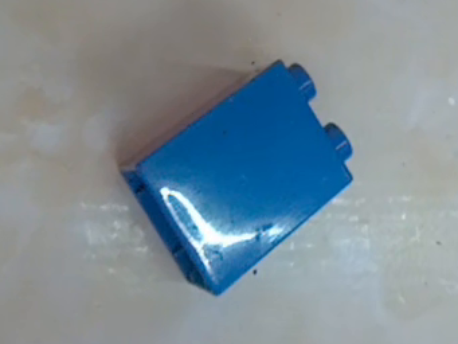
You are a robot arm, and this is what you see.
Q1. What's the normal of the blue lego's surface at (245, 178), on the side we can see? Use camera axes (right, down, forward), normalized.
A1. (0.21, -0.01, -0.98)

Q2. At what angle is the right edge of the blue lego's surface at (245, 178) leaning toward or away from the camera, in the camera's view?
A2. 13 degrees away

